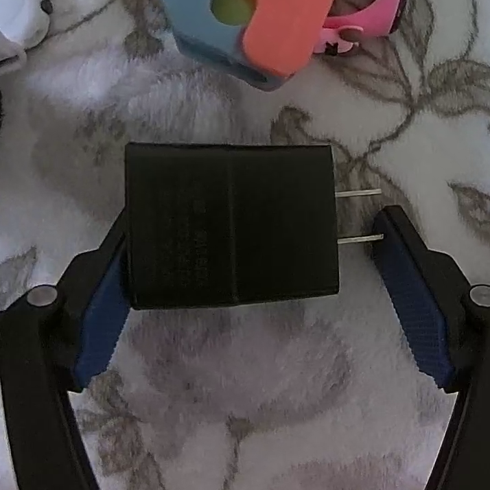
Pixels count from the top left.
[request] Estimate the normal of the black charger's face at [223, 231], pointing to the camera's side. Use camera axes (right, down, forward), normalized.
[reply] [0.05, 0.06, -1.00]
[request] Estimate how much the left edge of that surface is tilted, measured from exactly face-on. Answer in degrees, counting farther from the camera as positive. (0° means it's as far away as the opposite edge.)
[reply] 0
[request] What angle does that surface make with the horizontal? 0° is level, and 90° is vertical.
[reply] 6°.
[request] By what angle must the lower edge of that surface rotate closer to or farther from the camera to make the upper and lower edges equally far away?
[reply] Turn it 2° closer to the camera.
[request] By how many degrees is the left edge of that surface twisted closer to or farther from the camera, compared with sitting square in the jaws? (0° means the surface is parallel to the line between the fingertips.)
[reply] 4° closer.
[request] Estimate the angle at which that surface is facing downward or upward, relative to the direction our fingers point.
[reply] 31° up.
